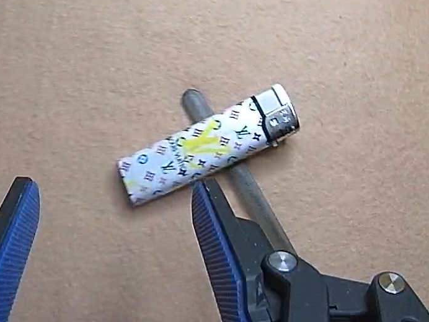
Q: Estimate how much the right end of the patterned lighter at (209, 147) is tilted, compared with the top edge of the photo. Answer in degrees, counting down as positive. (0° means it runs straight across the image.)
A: -25
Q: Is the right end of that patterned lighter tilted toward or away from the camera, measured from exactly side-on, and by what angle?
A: toward by 1 degree
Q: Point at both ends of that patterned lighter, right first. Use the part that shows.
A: (293, 105) and (123, 185)
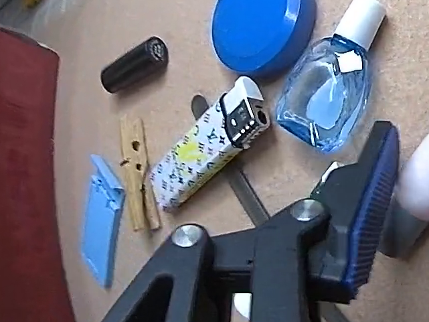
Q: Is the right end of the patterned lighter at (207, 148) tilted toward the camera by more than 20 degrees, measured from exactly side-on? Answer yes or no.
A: yes
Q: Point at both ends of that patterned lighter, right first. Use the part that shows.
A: (266, 95) and (151, 202)
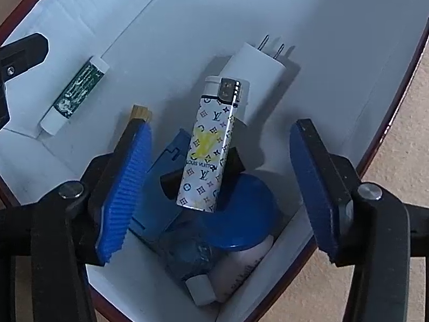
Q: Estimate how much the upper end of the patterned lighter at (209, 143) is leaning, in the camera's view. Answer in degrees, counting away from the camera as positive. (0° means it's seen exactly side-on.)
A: 8
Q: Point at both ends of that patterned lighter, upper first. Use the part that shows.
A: (224, 77) and (194, 209)
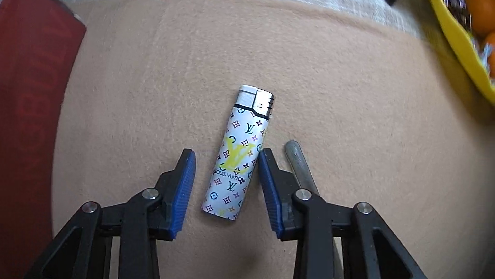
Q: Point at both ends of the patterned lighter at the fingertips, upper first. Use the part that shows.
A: (259, 88) and (218, 217)
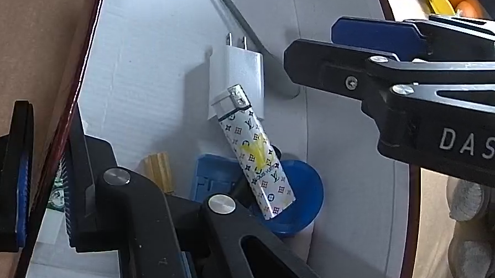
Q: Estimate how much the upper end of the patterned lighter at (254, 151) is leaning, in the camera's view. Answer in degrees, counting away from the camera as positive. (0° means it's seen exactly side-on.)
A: 1
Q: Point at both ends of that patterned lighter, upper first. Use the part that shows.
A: (225, 90) and (279, 214)
